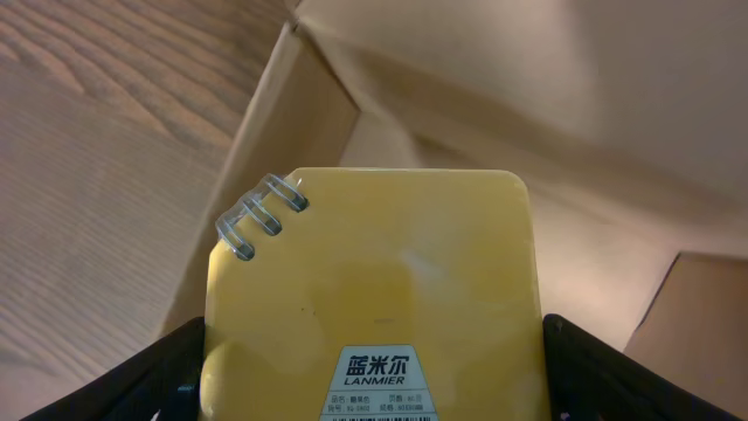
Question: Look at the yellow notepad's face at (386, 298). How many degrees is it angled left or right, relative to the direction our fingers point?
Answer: 1 degree right

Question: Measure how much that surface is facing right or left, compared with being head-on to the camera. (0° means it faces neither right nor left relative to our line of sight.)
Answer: 3 degrees right

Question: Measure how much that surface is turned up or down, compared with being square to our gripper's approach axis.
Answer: 40 degrees up

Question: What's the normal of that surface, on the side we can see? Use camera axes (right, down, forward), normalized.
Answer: [0.02, -0.26, -0.97]

